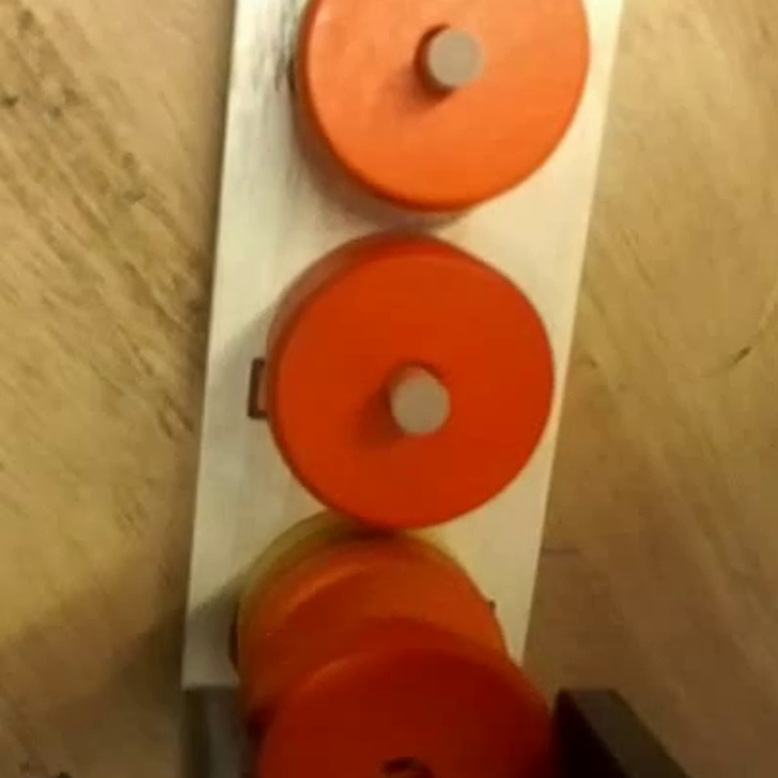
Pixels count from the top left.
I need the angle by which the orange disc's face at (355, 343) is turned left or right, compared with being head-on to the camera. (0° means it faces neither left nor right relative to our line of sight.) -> 3 deg right.
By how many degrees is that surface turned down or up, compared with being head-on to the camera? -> 10 deg down.
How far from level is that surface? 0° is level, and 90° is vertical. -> 3 deg.
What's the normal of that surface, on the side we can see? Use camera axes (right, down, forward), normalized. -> x=0.08, y=0.20, z=-0.98
